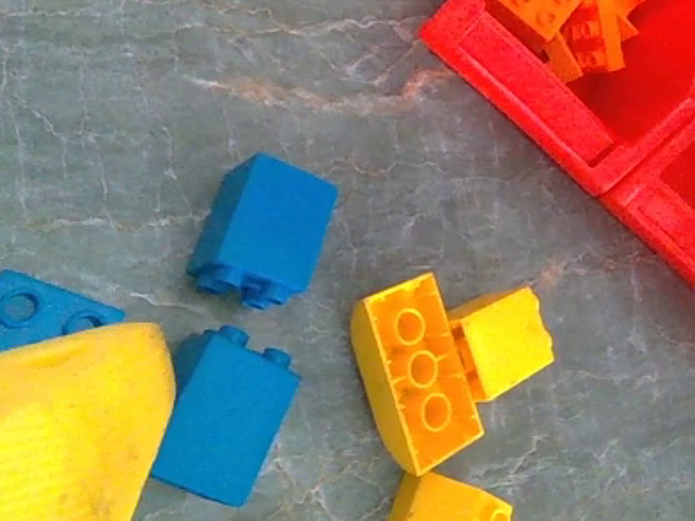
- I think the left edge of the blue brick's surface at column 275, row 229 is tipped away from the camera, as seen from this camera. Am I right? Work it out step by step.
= Normal (right, down, forward): (0.45, -0.14, -0.88)
Result: no
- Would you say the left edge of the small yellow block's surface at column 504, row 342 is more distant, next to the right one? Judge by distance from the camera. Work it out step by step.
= Normal (right, down, forward): (0.45, -0.14, -0.88)
Result: no
